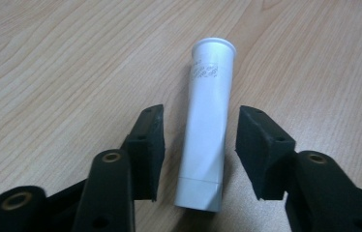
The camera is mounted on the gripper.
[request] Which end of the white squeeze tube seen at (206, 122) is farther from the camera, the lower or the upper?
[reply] Upper
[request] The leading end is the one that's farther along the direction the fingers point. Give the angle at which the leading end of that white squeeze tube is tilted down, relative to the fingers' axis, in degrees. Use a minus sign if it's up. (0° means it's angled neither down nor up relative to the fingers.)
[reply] -51
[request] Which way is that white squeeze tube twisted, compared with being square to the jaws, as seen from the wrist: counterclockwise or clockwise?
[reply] Clockwise
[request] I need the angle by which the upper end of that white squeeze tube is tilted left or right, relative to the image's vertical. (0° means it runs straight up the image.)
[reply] Right by 6 deg
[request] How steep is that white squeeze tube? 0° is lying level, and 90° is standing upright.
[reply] 4 deg
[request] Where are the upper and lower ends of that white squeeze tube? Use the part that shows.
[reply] (215, 38) and (196, 209)
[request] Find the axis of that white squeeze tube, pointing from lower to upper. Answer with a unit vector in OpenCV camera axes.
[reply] x=0.15, y=-0.93, z=0.35
